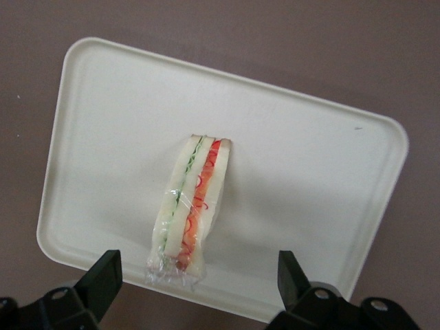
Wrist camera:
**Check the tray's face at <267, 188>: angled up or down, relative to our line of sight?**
Down.

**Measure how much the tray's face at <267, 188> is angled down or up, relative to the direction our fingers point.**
1 deg up.

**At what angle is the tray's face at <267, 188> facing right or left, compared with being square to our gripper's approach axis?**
4 deg left.

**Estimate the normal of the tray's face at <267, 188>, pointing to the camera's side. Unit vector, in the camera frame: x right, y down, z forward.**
(-0.08, 0.14, -0.99)

